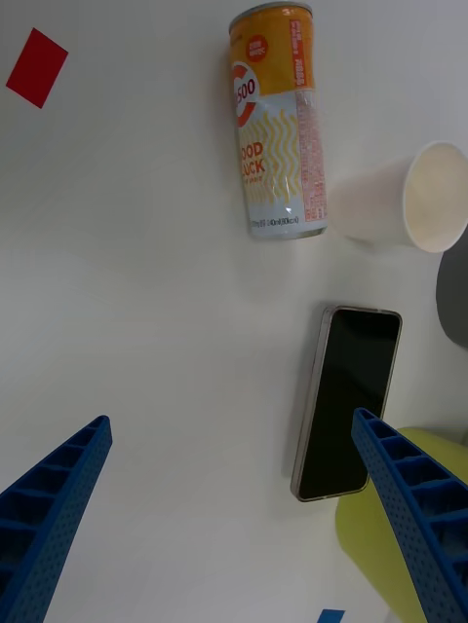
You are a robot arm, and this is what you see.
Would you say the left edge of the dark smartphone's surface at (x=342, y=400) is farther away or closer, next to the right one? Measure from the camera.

Closer.

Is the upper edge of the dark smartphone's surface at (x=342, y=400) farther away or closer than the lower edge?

Closer.

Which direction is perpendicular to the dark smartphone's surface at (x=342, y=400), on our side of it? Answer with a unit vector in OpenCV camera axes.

[0.44, 0.17, -0.88]

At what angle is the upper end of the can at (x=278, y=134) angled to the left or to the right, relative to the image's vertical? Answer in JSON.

{"direction": "left", "degrees": 6}

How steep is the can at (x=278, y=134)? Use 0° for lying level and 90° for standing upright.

1 deg.

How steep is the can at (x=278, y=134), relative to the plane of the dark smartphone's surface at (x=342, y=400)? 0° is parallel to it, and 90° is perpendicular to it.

1 deg.

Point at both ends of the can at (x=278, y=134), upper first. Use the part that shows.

(x=265, y=4) and (x=288, y=238)

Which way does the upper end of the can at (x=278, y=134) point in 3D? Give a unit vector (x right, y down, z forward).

[-0.13, -0.95, -0.27]

